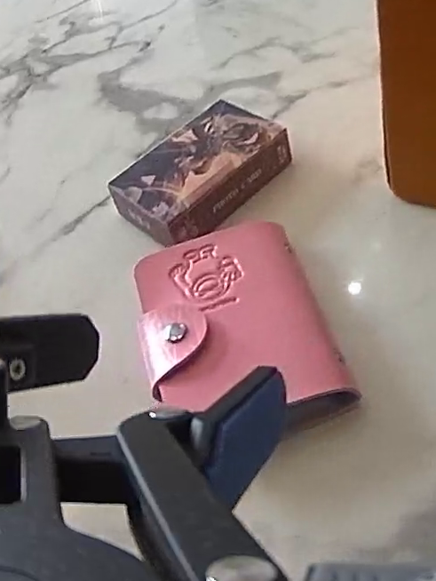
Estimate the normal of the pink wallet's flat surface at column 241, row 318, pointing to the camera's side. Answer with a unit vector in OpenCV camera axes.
[-0.23, -0.63, -0.74]

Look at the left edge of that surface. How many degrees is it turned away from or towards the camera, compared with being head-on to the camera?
Away from the camera by 15 degrees

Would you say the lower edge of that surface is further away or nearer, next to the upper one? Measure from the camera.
Nearer

